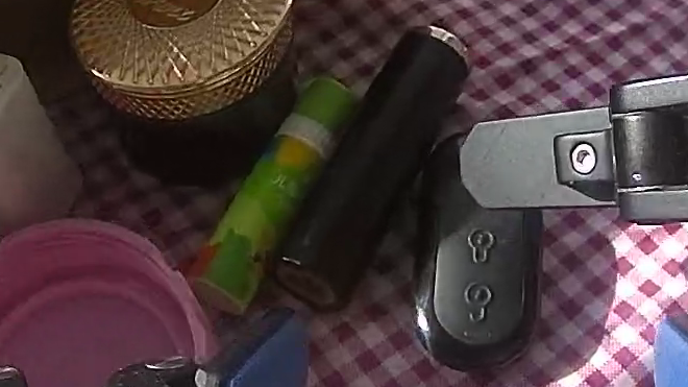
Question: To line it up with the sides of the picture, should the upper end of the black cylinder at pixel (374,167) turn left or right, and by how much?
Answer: turn it 29 degrees left

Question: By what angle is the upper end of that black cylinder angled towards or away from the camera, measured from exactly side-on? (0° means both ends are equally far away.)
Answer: 30 degrees away

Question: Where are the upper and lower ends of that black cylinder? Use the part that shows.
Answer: (449,34) and (301,300)

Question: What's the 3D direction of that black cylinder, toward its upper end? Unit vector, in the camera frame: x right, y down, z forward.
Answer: x=0.44, y=-0.78, z=0.44

